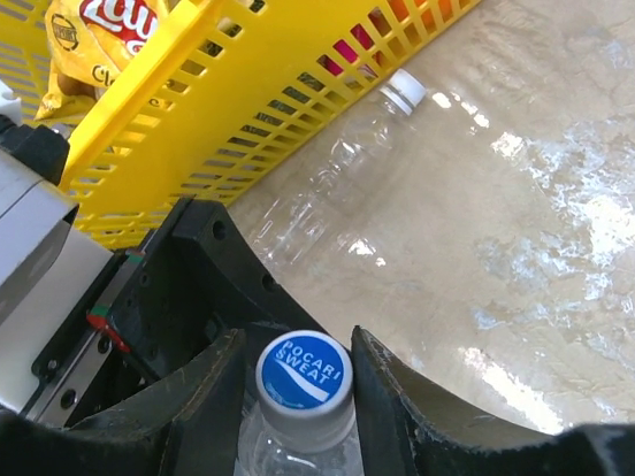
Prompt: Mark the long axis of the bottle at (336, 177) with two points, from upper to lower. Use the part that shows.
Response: (414, 79) and (265, 265)

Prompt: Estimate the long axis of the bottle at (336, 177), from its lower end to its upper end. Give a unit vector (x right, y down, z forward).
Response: x=0.60, y=-0.72, z=-0.35

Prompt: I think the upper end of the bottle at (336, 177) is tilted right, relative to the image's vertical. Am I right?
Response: yes

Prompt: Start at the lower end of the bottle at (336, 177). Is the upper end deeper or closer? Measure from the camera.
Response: closer

